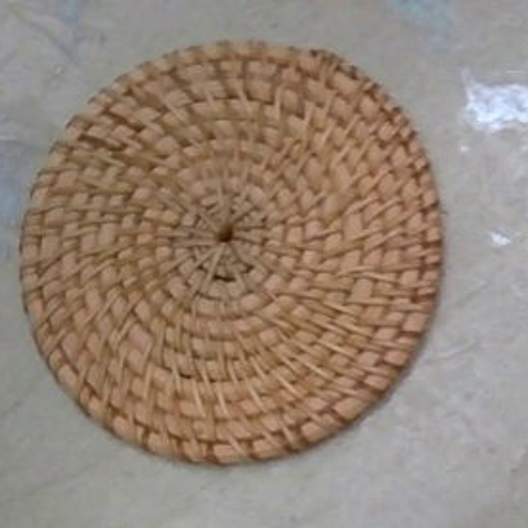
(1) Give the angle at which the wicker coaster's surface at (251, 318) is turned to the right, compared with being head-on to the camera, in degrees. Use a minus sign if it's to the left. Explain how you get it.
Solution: Normal (right, down, forward): (-0.33, -0.31, -0.89)
Result: -21
